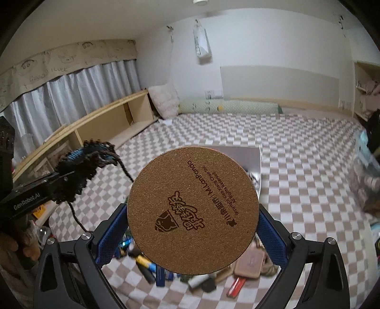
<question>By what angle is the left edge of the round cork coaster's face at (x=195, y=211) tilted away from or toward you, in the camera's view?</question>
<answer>away by 1 degree</answer>
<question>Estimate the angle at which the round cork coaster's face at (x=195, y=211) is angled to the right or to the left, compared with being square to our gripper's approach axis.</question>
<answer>left by 3 degrees</answer>
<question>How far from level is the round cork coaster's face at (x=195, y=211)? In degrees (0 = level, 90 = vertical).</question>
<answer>39 degrees</answer>
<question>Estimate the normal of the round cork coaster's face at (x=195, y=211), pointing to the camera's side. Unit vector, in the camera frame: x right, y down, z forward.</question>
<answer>(-0.05, -0.34, -0.94)</answer>
